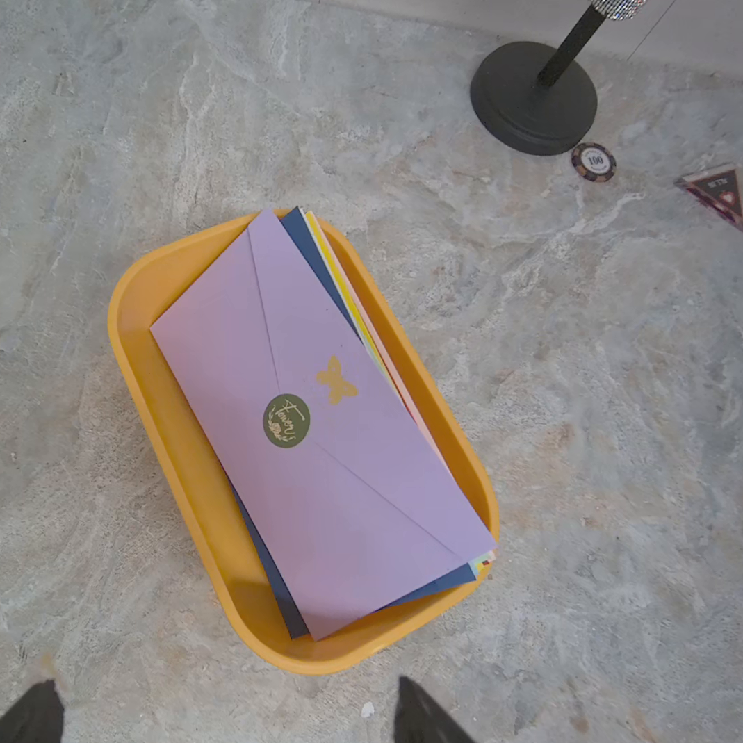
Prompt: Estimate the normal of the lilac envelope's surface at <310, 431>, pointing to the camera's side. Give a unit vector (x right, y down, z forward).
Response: (-0.17, -0.12, -0.98)

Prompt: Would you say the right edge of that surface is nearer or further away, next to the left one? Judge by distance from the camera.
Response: Nearer.

